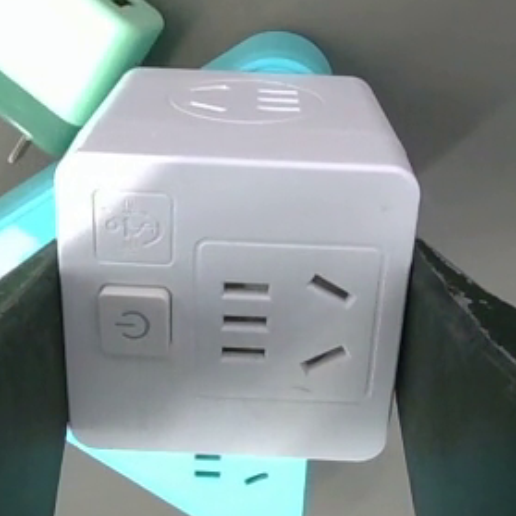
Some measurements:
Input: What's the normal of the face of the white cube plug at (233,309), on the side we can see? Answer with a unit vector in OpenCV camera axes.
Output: [0.00, 0.43, -0.90]
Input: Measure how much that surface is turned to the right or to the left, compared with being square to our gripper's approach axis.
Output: Left by 1 deg.
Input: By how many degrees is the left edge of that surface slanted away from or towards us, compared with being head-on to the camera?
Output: Away by 2 deg.
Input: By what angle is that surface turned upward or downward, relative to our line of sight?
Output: Down by 29 deg.
